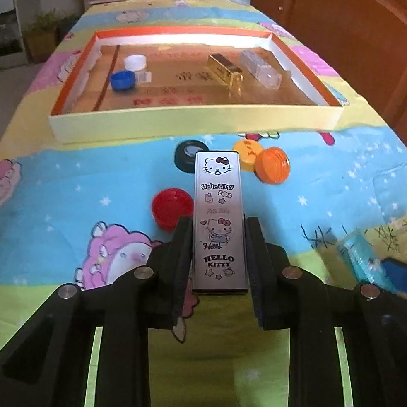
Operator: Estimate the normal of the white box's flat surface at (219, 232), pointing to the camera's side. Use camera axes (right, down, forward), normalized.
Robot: [0.01, -0.43, -0.90]
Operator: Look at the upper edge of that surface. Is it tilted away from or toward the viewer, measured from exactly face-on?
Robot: Away from the viewer.
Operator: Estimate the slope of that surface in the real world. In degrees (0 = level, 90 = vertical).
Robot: 8°.
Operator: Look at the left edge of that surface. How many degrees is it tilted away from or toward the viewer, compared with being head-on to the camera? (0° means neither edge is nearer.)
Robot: 4° toward the viewer.
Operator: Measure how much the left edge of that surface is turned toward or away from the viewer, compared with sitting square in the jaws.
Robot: 3° toward the viewer.
